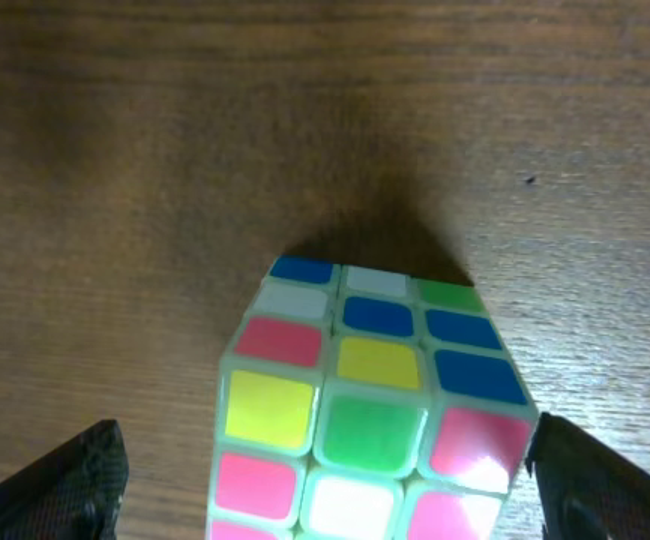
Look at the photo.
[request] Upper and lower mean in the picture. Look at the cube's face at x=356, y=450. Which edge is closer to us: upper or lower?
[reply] The upper edge.
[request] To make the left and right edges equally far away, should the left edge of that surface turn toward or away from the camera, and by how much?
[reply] Turn it toward the camera by 3°.
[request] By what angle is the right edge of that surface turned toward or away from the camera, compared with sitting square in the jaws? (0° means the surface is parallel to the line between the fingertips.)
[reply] Toward the camera by 6°.
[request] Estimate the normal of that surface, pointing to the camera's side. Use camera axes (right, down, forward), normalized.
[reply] x=-0.09, y=0.32, z=-0.94
